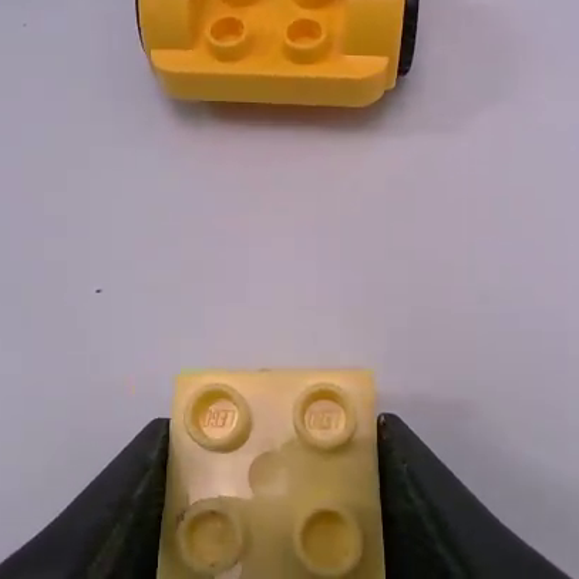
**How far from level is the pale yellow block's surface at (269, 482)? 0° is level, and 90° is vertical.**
5 deg

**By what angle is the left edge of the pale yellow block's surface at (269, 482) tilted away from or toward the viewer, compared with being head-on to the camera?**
2 deg away

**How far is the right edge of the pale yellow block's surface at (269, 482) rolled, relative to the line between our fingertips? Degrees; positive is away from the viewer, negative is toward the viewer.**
-1

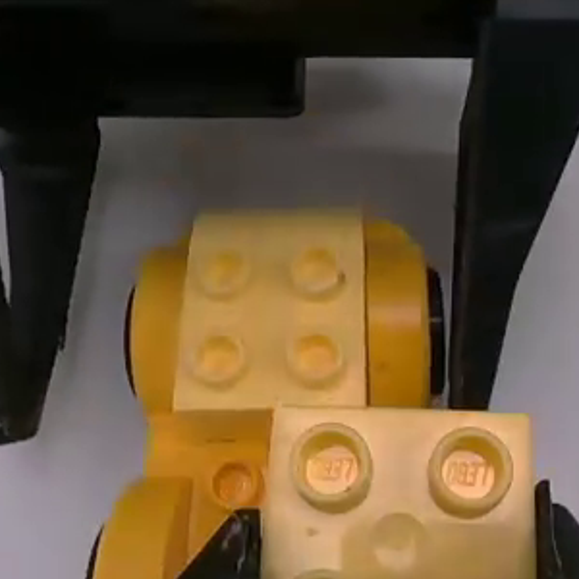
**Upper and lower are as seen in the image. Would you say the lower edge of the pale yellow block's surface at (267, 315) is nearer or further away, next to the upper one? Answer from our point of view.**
nearer

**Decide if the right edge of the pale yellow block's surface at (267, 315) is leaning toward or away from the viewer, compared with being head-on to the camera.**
toward

